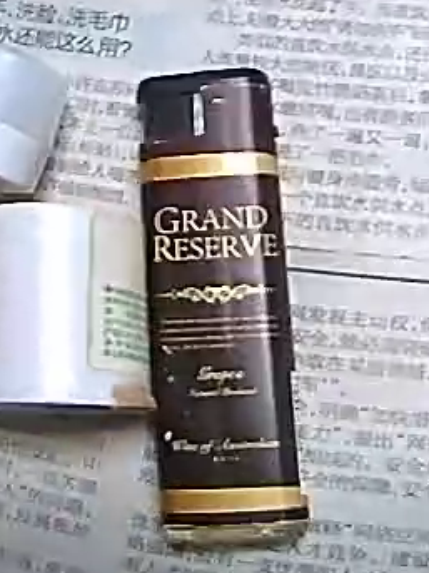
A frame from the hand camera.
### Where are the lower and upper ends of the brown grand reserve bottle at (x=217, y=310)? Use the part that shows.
(x=232, y=546) and (x=205, y=71)

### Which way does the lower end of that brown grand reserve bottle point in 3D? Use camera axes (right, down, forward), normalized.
x=0.05, y=0.99, z=-0.15

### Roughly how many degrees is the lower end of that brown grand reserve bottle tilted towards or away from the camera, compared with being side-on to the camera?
7° towards the camera.

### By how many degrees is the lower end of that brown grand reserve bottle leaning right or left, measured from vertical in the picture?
3° right.

